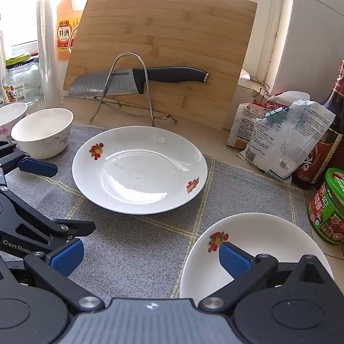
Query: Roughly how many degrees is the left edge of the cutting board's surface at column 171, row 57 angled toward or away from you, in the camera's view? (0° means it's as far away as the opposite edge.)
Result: Away from me by 18 degrees
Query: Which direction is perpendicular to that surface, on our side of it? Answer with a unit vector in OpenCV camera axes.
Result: x=-0.30, y=0.24, z=-0.92
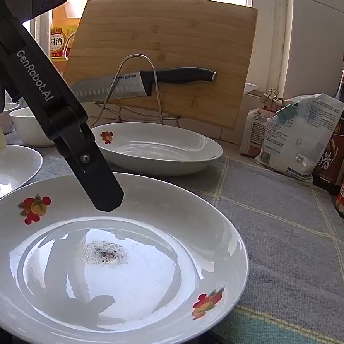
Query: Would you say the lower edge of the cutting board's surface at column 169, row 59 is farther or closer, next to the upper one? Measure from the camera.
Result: Closer
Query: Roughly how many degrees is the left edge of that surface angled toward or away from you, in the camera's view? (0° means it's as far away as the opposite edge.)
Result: Away from me by 18 degrees
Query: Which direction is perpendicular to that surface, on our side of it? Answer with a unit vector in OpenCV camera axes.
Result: x=-0.27, y=-0.08, z=-0.96
